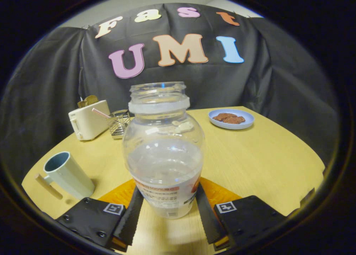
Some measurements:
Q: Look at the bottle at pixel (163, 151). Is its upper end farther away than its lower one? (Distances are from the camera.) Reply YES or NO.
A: NO
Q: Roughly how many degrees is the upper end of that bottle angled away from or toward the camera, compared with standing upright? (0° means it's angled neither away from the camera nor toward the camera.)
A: Away by 19°.
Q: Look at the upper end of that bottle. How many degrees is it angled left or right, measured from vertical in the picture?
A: Left by 7°.
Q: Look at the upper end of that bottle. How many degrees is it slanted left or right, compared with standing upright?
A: Right by 7°.
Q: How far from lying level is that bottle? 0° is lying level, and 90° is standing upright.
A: 70°.
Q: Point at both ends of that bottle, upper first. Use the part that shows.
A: (156, 82) and (173, 218)
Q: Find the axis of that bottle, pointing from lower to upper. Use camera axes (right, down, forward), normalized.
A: (-0.08, -0.99, -0.09)
